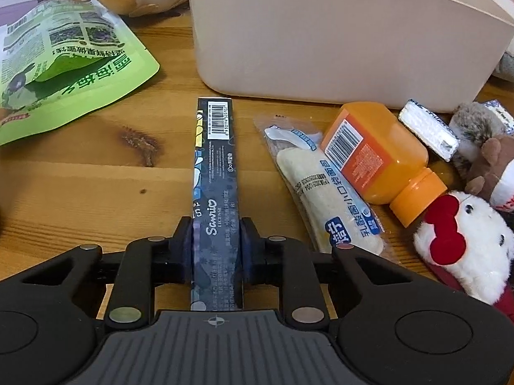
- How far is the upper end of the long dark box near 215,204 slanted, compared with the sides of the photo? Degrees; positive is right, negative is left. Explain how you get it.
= Ends: upper 213,97; lower 217,311
Result: -1
